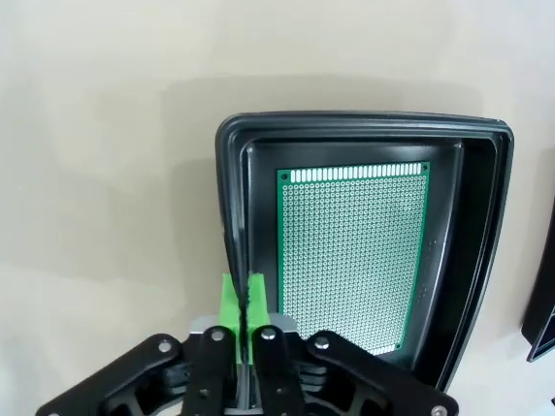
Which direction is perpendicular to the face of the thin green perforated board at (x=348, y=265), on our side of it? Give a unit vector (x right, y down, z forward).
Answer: [0.19, 0.32, -0.93]
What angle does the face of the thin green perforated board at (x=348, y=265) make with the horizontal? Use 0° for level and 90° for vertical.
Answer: 1 degree.
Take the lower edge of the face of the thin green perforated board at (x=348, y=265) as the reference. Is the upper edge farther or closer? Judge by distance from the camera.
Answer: Closer.
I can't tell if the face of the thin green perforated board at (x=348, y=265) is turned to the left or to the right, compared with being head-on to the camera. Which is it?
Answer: To the right.
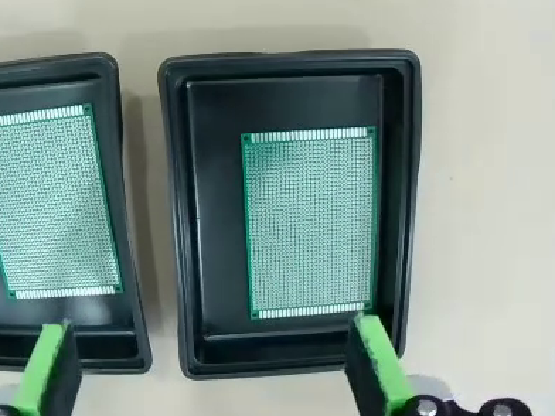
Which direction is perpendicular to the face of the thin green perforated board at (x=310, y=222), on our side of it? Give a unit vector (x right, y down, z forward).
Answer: [0.12, 0.30, -0.95]
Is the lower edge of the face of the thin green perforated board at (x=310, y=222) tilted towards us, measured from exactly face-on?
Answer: No.
